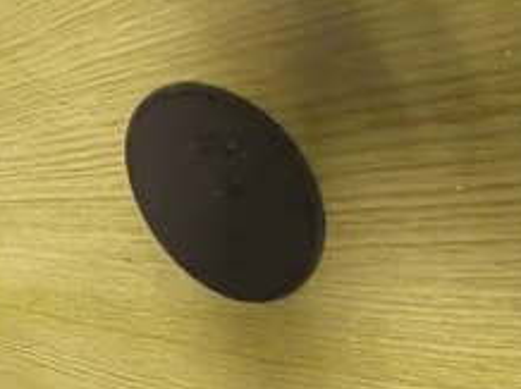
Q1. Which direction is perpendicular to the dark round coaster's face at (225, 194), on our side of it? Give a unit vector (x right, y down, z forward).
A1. [-0.52, 0.41, -0.75]

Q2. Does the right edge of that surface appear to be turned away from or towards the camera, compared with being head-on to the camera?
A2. towards the camera

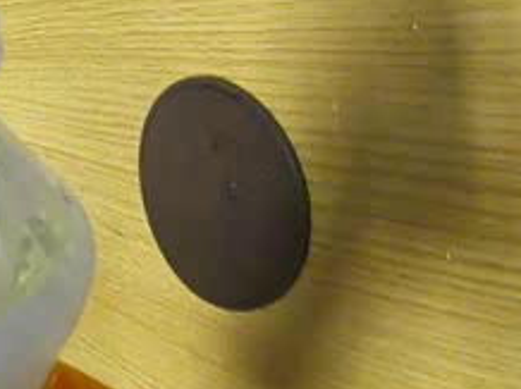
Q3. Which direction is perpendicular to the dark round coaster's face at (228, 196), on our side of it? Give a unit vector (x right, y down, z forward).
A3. [-0.68, 0.22, -0.70]

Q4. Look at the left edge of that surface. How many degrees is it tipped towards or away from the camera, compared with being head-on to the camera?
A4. away from the camera by 47 deg

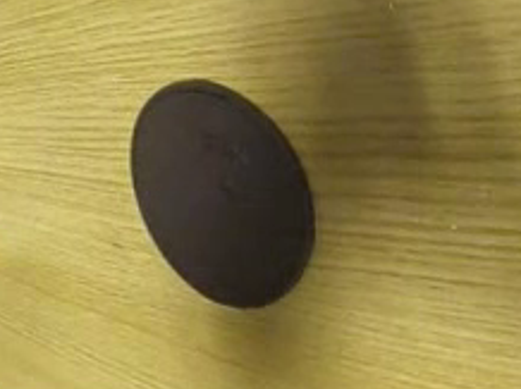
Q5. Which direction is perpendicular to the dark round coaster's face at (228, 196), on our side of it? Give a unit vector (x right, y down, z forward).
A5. [-0.61, 0.33, -0.73]

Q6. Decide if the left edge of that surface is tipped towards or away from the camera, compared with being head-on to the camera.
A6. away from the camera

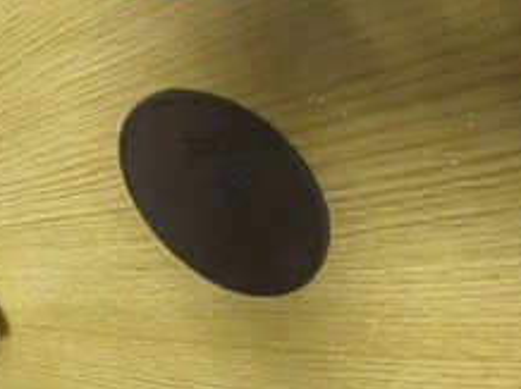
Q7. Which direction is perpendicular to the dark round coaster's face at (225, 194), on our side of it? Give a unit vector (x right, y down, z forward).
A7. [-0.47, 0.50, -0.73]

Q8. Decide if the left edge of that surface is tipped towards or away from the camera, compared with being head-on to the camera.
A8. away from the camera

